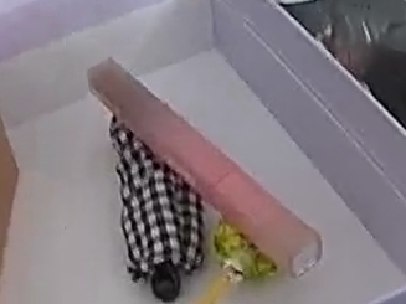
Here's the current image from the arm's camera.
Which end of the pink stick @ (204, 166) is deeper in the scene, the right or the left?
Left.
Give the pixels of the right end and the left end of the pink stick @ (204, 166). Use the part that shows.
(317, 266) and (93, 67)
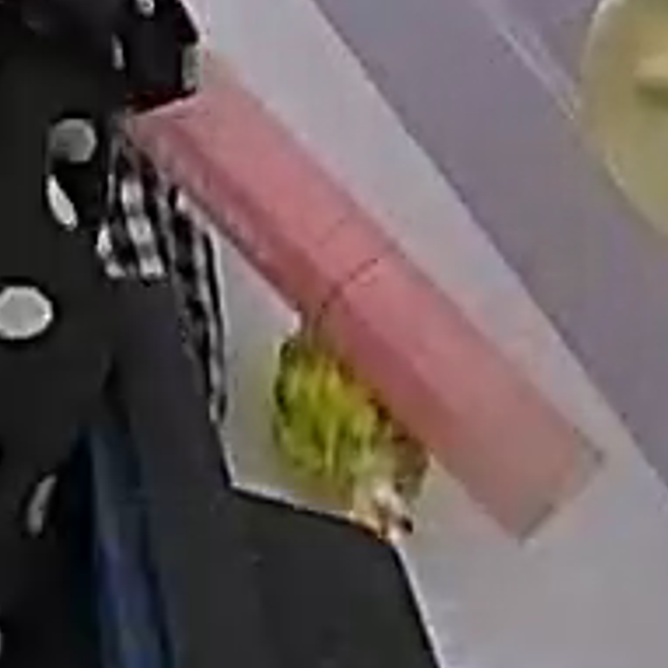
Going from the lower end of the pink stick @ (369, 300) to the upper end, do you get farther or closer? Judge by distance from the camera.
Farther.
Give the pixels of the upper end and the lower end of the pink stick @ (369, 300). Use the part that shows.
(174, 95) and (563, 504)
